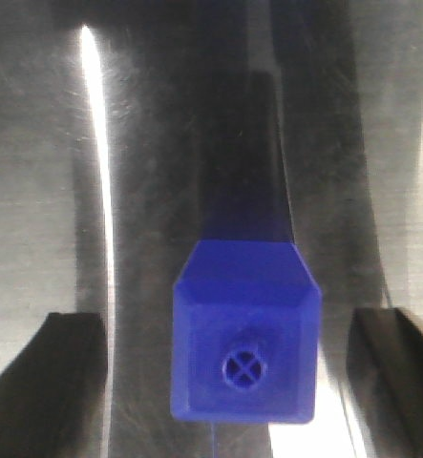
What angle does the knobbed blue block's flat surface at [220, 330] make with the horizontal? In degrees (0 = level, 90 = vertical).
3°
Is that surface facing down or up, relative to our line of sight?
down
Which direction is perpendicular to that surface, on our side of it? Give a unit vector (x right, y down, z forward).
x=-0.02, y=0.11, z=-0.99
